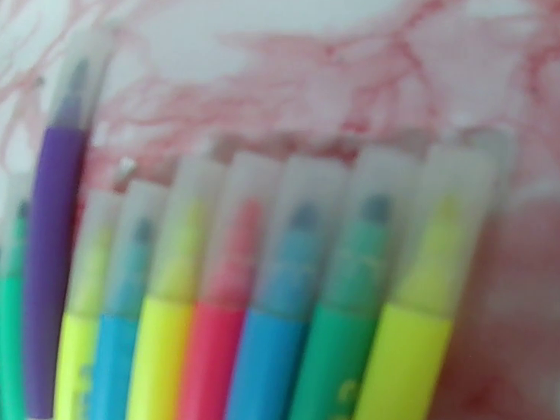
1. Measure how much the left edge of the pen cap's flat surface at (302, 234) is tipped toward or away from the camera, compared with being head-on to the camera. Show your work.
Normal (right, down, forward): (-0.32, -0.37, -0.87)
Result: 17 degrees away from the camera
